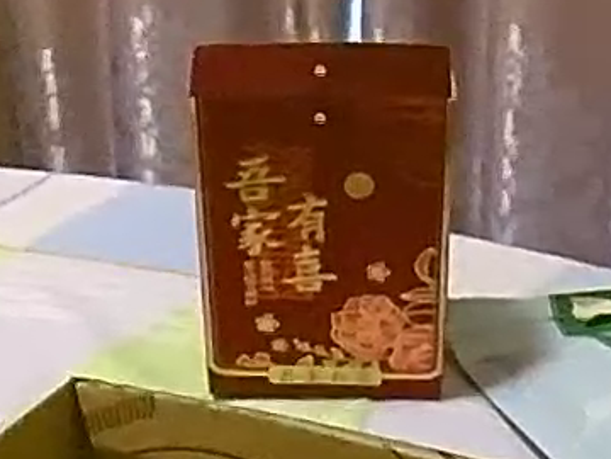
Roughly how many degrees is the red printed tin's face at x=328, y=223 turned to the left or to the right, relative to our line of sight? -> 5 deg left
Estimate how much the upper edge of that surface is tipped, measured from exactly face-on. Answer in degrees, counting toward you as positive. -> 20
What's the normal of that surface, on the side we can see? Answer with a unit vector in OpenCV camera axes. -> x=-0.09, y=0.34, z=-0.93
